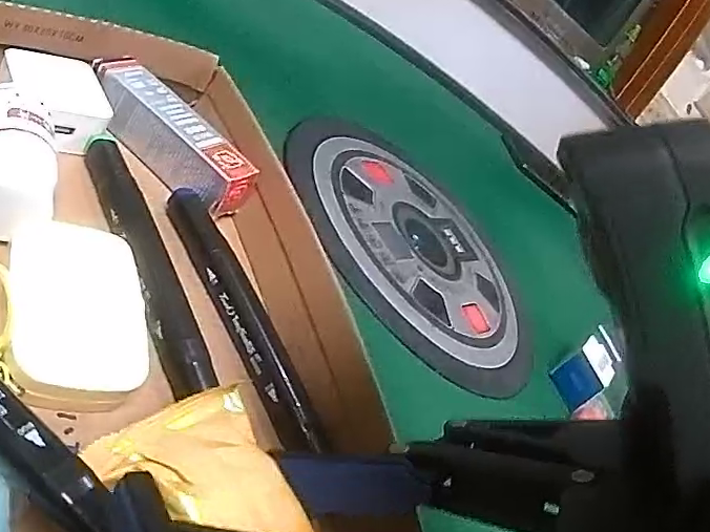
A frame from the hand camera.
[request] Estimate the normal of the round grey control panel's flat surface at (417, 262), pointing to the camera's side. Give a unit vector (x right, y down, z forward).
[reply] x=0.62, y=-0.61, z=-0.48
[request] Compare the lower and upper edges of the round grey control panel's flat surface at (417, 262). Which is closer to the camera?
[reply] Lower
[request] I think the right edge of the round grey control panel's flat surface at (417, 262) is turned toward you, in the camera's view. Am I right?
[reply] No
